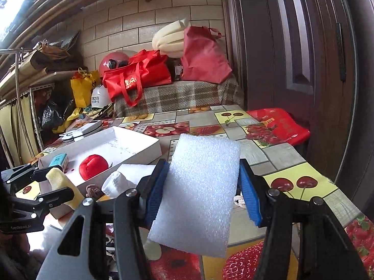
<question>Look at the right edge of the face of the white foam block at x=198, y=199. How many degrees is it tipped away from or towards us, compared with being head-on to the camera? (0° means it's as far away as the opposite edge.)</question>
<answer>6° towards</answer>
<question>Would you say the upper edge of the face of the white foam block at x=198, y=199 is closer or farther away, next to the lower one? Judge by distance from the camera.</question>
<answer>farther away</answer>
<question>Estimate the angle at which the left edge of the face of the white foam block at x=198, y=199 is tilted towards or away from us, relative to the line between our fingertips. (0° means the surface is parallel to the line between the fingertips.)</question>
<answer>4° away</answer>
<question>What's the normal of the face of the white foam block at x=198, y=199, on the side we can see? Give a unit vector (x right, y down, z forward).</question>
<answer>x=-0.15, y=-0.50, z=-0.85</answer>
